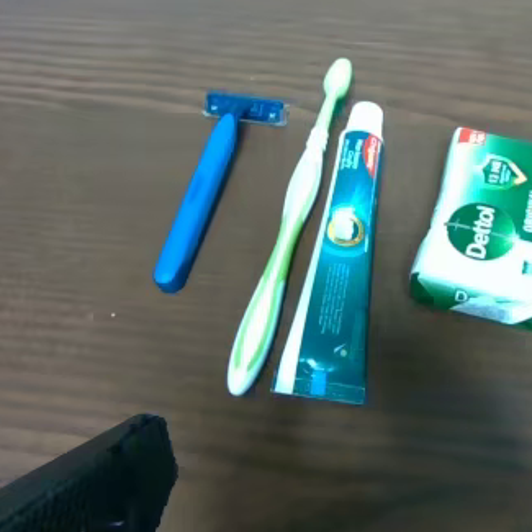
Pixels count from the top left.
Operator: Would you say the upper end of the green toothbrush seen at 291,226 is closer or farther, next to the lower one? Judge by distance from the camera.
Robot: Farther.
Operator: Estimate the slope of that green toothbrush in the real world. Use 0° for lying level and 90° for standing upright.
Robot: 2 deg.
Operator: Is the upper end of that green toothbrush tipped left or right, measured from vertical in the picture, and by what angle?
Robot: 18 deg right.
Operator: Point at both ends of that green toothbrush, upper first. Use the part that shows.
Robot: 345,58 and 237,395
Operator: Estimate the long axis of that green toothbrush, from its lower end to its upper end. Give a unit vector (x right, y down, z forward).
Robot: (0.27, -0.84, 0.46)
